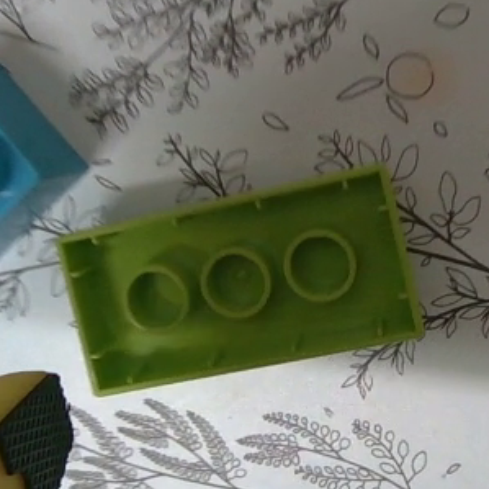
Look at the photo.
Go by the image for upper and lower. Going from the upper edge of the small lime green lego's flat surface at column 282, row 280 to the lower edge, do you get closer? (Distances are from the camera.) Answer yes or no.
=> no
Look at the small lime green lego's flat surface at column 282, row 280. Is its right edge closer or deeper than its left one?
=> closer
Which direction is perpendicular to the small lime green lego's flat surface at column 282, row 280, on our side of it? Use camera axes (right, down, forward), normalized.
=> (-0.21, 0.19, -0.96)
